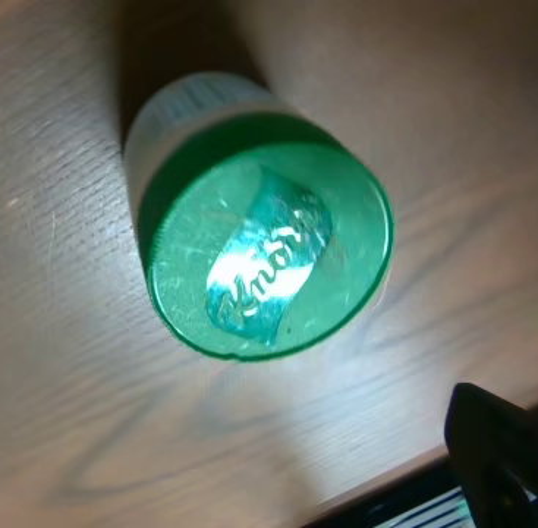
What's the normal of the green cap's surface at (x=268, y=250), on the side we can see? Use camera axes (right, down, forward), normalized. x=0.30, y=0.44, z=-0.85
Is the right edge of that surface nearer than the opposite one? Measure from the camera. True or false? false
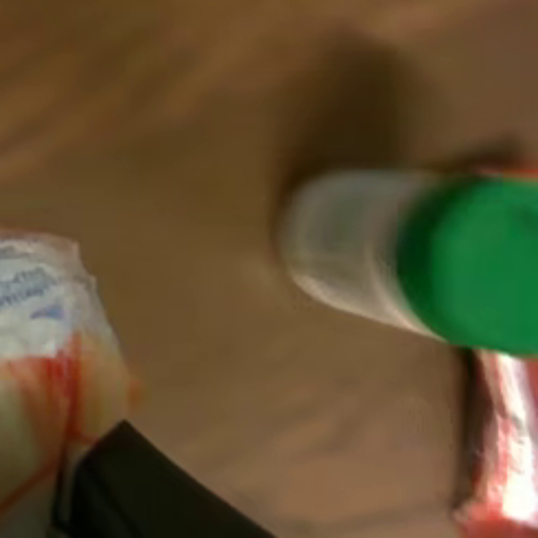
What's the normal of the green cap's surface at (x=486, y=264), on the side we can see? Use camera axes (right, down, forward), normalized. x=0.38, y=0.09, z=-0.92
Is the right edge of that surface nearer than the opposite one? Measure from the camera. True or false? false
